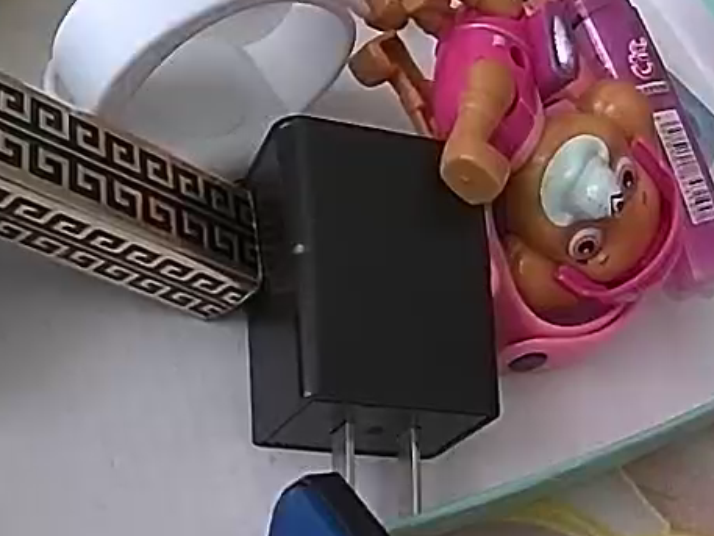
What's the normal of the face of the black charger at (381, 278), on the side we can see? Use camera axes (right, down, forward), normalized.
(0.44, -0.36, -0.82)
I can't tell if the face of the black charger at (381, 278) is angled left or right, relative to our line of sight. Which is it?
right
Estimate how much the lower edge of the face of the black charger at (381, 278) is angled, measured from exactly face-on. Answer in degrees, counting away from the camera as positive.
-23
